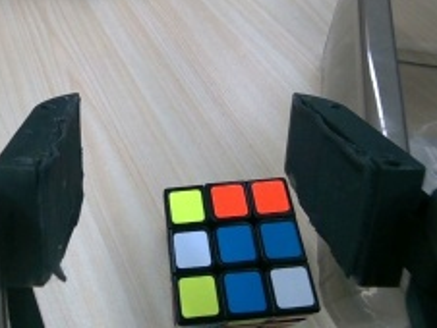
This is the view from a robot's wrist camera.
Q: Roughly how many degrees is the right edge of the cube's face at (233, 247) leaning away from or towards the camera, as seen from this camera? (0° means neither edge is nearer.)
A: 6° away
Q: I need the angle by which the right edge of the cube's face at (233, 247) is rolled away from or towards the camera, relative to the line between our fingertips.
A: 5° towards
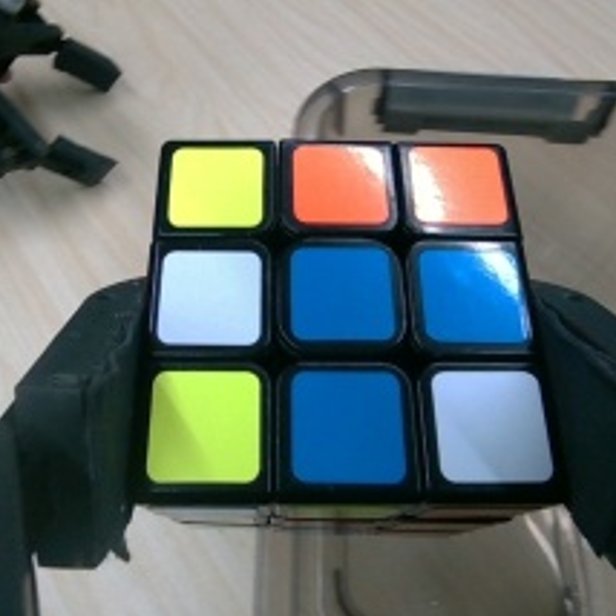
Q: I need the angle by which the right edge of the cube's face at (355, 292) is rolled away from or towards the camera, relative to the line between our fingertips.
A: 0°
